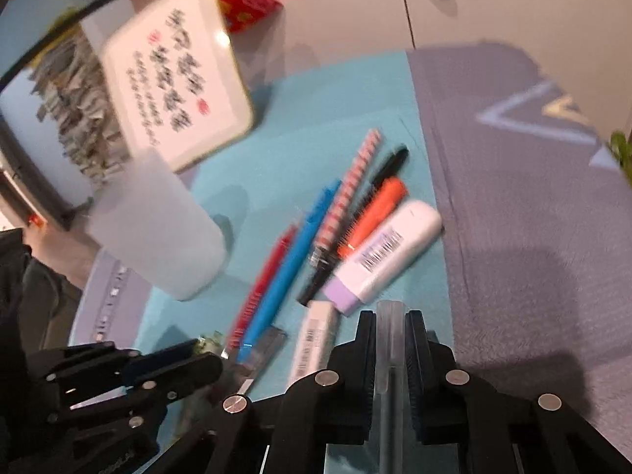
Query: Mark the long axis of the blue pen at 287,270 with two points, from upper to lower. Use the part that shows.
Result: 338,179 and 241,363
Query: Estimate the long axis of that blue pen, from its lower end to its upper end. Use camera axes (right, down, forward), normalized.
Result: x=0.43, y=-0.79, z=0.42
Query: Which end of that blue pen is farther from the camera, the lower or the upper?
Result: upper
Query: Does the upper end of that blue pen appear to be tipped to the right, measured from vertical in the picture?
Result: yes
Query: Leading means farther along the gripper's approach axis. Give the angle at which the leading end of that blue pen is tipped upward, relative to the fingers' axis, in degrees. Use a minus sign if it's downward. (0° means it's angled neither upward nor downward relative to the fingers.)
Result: 43
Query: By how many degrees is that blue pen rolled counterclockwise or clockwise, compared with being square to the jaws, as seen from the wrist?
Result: 26 degrees CW
